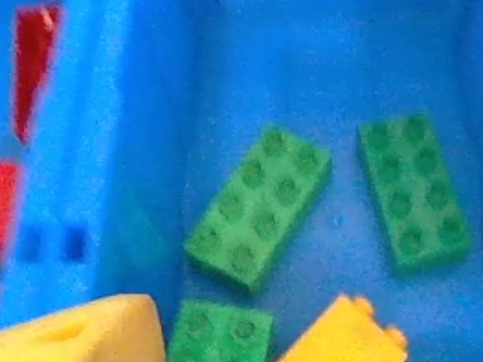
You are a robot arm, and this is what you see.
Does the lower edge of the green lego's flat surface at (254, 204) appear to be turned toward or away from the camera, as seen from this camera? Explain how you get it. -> Normal (right, down, forward): [-0.05, -0.43, -0.90]
Result: Toward
